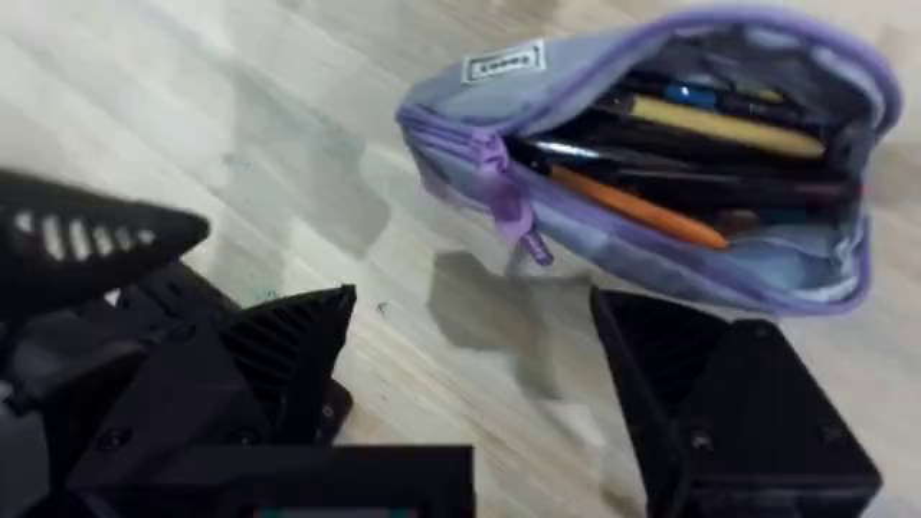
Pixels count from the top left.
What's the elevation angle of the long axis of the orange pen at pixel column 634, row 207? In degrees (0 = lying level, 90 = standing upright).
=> 4°
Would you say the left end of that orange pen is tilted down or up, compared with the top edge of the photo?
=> up
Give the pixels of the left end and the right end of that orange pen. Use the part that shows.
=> column 548, row 171 and column 727, row 246
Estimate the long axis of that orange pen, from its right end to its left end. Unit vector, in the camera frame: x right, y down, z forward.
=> [-0.85, -0.43, 0.30]
